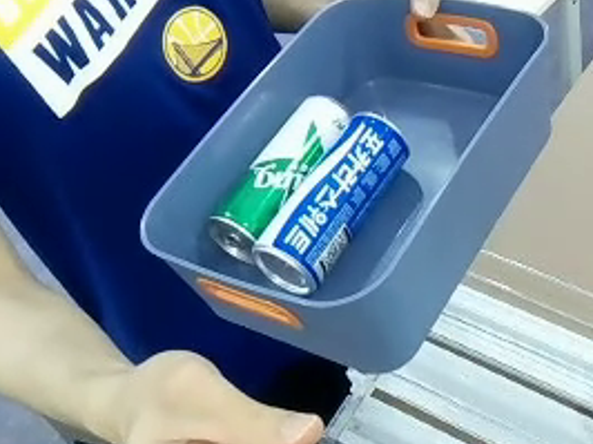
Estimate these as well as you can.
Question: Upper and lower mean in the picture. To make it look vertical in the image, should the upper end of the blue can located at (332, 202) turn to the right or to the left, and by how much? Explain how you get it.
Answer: Ends: upper (392, 123); lower (274, 283)
Result: turn it to the left by 36°

